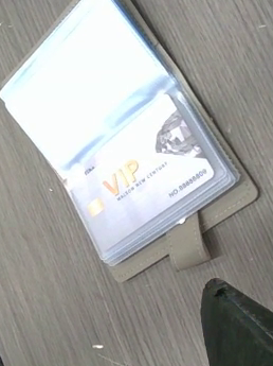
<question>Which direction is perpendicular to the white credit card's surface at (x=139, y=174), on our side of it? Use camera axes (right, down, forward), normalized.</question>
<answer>[-0.51, -0.01, -0.86]</answer>
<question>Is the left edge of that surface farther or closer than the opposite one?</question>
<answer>Farther</answer>
